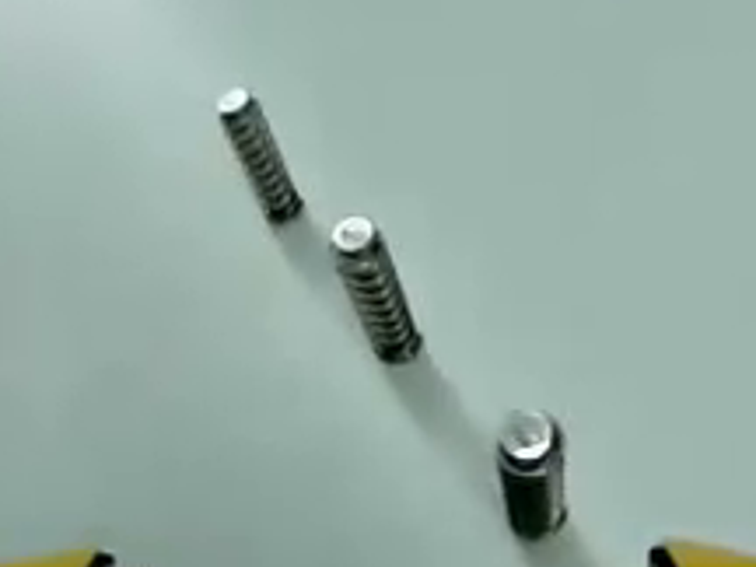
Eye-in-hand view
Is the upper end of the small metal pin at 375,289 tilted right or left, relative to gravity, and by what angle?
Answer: 0°.
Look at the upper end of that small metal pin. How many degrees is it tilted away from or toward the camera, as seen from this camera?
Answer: Toward by 52°.
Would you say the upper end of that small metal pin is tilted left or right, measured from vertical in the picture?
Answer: Left.
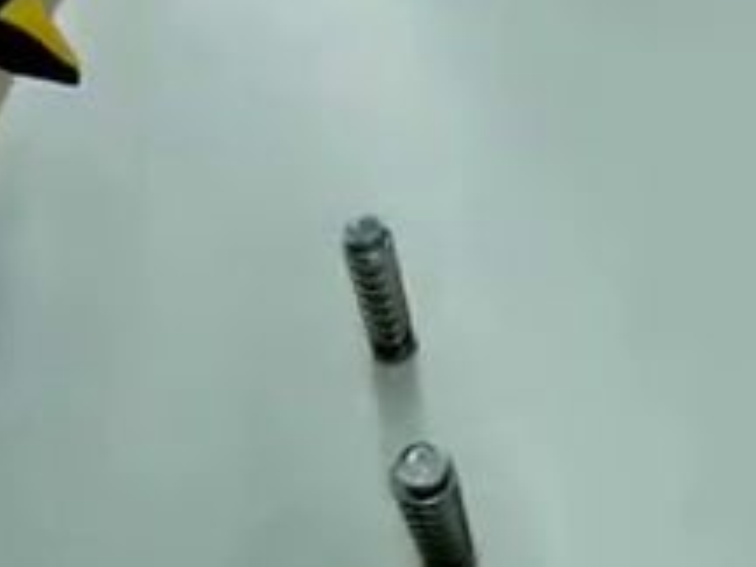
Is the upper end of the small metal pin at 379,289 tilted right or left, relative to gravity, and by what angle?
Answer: 0°.
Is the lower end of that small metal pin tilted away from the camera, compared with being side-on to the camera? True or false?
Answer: True.
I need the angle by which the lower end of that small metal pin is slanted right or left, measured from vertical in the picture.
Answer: Right by 15°.
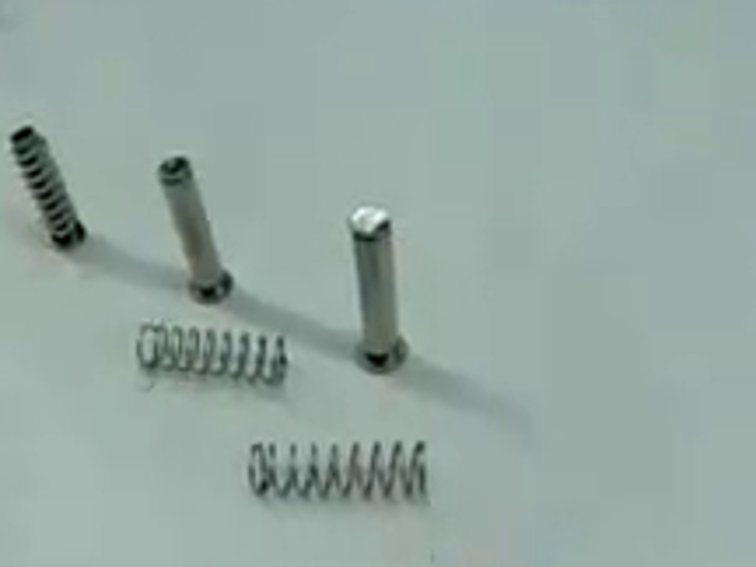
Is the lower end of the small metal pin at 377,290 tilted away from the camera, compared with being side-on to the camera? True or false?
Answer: True.
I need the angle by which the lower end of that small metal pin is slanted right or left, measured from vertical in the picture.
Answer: Right by 5°.
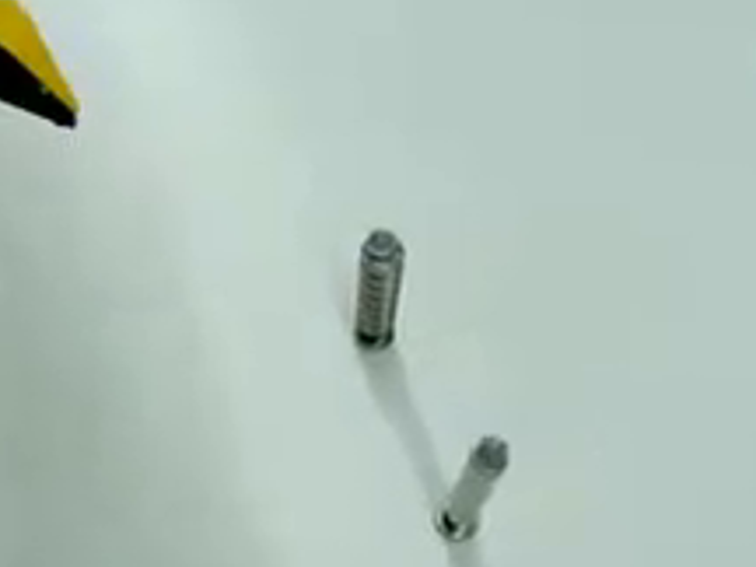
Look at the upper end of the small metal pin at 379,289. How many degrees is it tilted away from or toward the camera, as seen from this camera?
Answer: Toward by 54°.
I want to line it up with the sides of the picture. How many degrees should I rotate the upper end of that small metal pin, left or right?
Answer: Turn it left by 6°.
